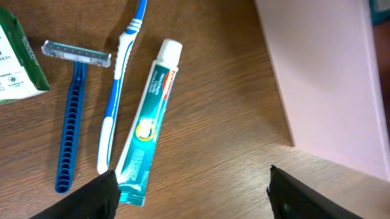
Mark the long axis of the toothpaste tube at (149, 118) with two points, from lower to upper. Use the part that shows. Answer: (122, 202) and (173, 40)
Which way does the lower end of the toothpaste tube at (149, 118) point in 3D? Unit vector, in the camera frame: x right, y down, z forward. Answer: (-0.31, 0.95, 0.04)
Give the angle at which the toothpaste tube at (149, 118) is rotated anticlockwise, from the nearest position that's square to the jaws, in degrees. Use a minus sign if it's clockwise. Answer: -19
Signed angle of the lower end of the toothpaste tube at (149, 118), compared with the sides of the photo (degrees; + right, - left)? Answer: -17
